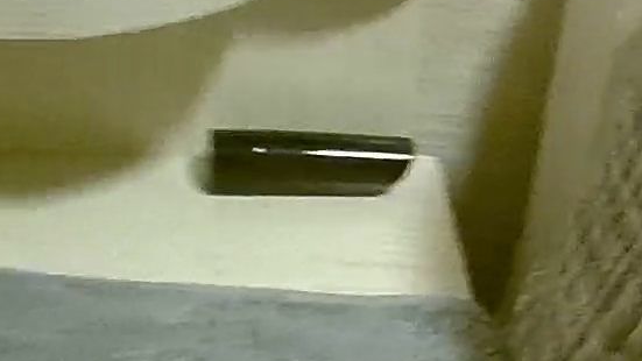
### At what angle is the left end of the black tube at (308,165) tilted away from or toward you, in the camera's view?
3 degrees toward me

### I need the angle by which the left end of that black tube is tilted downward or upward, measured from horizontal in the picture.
1 degree upward

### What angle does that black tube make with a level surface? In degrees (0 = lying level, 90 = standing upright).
2 degrees

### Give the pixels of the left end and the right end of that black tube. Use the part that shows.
(202,163) and (414,168)

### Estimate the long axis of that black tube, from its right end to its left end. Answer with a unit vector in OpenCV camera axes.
[-1.00, -0.02, -0.07]

